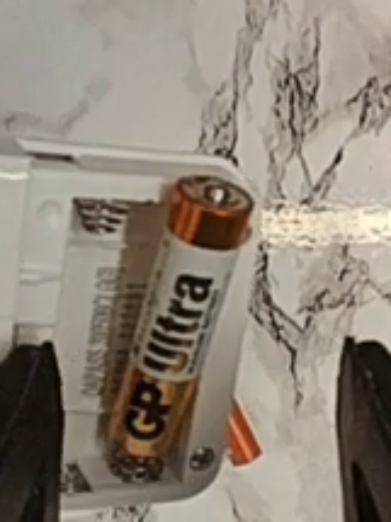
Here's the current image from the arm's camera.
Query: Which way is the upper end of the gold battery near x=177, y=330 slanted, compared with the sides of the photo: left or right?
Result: right
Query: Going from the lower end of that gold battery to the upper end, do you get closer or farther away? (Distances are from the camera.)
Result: closer
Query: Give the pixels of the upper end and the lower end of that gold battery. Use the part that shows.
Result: x=222, y=178 and x=129, y=481
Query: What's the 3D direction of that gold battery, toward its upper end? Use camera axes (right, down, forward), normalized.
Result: x=0.25, y=-0.86, z=-0.45
